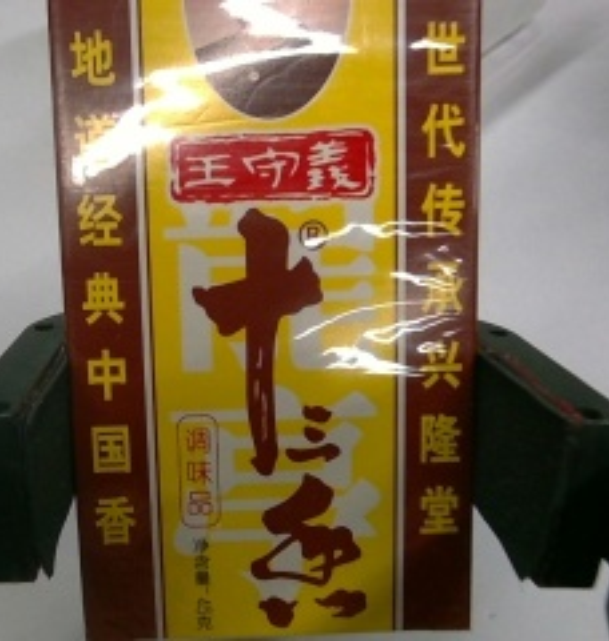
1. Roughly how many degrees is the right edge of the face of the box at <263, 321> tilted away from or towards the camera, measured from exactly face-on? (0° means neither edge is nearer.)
Away by 5°.
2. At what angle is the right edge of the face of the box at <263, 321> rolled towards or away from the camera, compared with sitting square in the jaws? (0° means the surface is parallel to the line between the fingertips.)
0°.
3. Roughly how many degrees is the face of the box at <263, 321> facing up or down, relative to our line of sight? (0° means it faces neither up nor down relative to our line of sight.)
Down by 5°.
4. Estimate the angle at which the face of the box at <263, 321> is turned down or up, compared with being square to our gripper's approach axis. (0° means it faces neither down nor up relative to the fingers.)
Up by 12°.
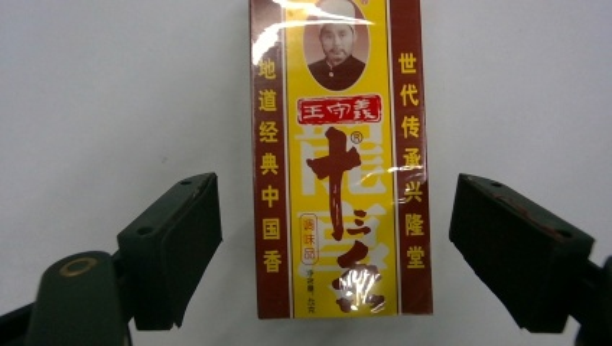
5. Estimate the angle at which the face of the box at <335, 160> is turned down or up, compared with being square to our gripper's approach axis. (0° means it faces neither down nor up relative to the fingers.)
Up by 21°.
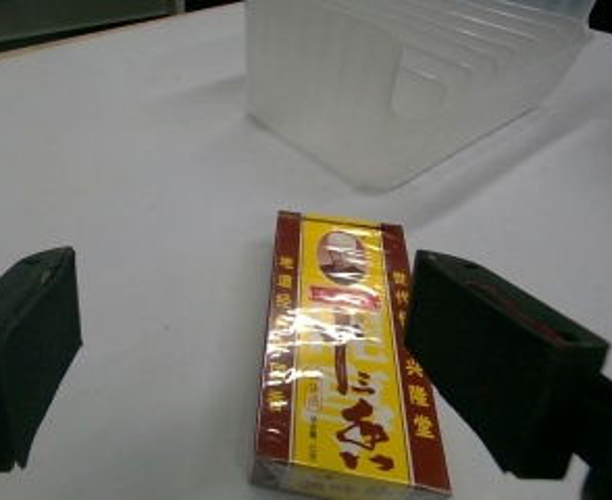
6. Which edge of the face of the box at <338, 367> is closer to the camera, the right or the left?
Left.
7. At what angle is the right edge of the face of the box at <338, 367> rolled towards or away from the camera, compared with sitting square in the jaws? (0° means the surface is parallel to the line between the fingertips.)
Away by 1°.
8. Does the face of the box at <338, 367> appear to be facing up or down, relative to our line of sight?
Up.
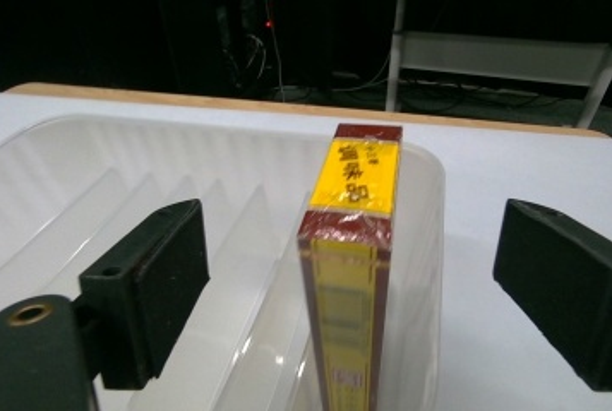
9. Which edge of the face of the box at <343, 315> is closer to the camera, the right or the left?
Right.
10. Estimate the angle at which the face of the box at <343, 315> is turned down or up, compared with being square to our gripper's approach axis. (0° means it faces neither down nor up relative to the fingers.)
Down by 22°.
